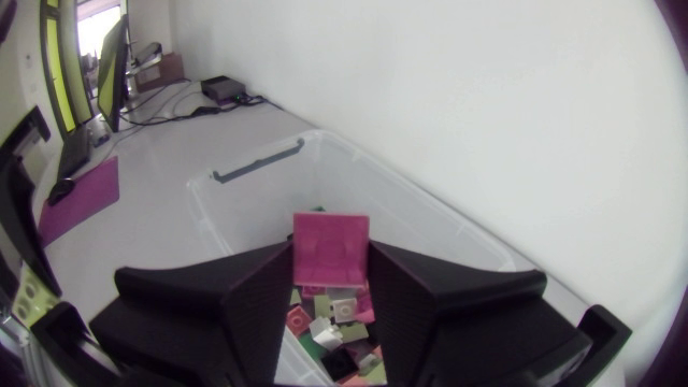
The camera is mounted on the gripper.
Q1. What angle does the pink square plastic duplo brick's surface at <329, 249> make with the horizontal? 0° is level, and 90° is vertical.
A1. 44°

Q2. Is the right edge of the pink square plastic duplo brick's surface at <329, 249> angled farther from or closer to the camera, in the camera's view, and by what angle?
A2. 5° closer

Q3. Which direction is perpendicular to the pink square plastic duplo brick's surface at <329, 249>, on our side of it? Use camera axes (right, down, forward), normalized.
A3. (-0.02, -0.07, -1.00)

